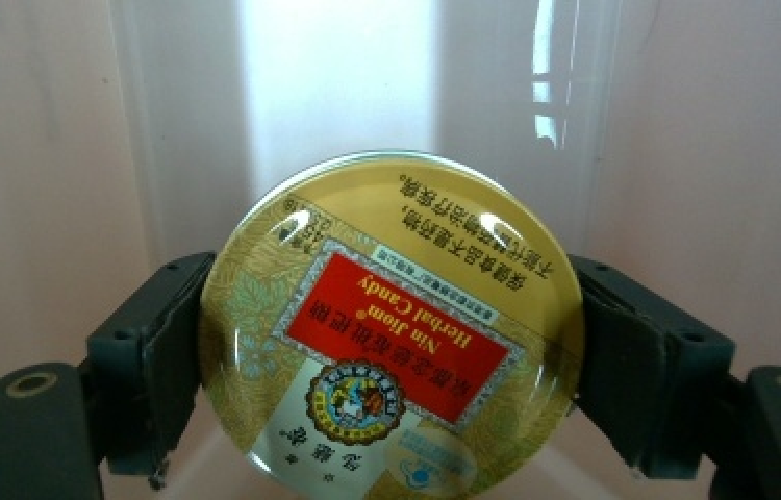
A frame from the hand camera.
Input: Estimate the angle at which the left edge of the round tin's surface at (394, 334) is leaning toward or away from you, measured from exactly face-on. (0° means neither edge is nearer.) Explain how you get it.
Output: Normal (right, down, forward): [0.07, 0.20, -0.98]
Result: Toward by 5°.
